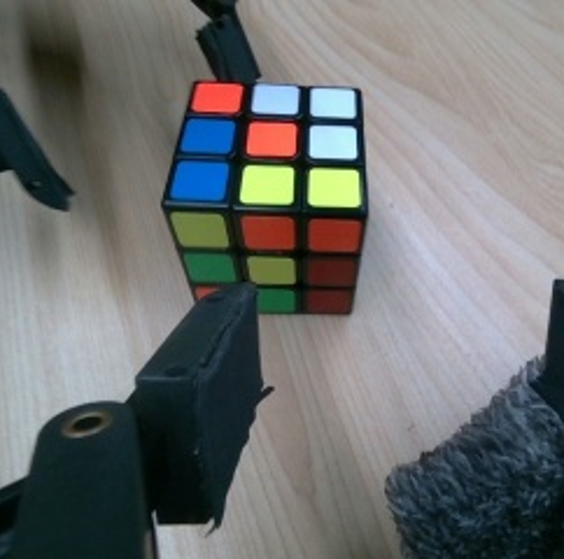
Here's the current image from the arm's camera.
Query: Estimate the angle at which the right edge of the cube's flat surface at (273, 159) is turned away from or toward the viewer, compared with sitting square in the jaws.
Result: 5° away.
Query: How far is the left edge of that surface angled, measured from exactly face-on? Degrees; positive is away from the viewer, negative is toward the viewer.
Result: 3
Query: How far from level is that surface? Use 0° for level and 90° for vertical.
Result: 2°.
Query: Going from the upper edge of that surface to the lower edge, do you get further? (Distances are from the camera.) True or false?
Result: False.
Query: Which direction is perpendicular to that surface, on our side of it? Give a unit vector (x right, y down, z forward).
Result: (-0.04, -0.51, -0.86)
